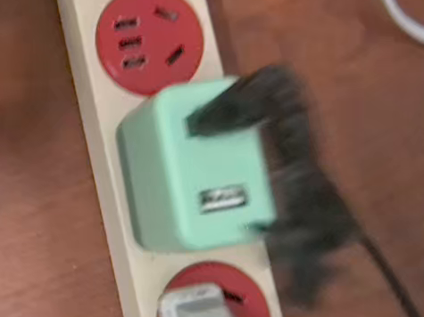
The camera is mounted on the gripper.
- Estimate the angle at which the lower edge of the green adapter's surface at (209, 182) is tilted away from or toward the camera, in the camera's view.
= Toward by 2°
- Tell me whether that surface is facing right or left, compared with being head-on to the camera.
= Right
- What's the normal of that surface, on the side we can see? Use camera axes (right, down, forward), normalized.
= [0.31, -0.07, -0.95]
